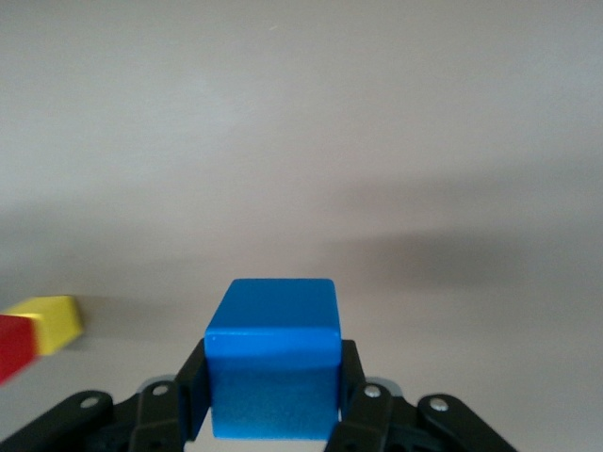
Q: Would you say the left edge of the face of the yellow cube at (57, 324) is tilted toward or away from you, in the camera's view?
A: toward
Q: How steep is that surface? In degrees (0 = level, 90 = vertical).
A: 89 degrees
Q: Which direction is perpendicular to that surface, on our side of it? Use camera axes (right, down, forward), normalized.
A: (0.98, -0.14, -0.15)
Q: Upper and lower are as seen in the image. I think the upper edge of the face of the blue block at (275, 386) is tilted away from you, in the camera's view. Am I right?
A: no
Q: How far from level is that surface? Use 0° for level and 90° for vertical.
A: 3 degrees
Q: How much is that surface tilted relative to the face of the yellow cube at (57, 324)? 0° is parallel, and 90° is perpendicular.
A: 86 degrees
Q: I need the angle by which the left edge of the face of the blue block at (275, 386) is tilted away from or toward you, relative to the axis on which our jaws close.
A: away by 4 degrees
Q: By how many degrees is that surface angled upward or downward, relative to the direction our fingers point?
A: down by 4 degrees
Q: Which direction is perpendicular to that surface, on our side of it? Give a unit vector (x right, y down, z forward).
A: (-0.06, 0.18, -0.98)
